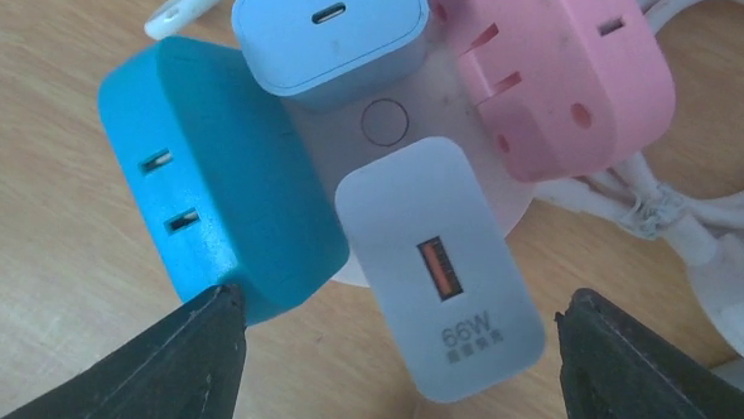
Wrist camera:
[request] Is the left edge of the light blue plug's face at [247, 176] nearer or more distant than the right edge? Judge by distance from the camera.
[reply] nearer
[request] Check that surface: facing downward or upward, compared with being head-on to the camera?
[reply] upward
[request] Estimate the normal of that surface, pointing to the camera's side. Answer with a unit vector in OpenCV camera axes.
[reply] x=0.86, y=-0.36, z=-0.37
